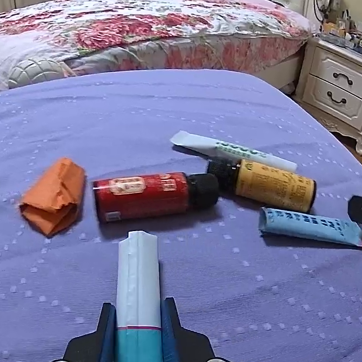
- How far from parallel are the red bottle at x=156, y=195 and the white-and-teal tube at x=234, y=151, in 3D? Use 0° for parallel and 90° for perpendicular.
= 43°
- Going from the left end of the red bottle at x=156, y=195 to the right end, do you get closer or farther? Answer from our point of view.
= farther
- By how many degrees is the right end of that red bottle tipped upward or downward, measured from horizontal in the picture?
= up by 7°
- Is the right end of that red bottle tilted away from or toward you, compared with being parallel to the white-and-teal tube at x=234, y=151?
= away
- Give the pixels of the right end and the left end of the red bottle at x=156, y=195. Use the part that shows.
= x=219, y=189 and x=94, y=203
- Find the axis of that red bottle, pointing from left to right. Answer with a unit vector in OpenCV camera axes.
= (0.94, -0.09, 0.32)
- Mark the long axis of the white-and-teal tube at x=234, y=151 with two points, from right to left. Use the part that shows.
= x=297, y=167 and x=170, y=139
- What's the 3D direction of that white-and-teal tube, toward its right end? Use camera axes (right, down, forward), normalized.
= (0.91, 0.22, -0.35)
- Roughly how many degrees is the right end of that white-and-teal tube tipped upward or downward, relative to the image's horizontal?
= down by 13°
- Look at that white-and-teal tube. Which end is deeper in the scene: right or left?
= left
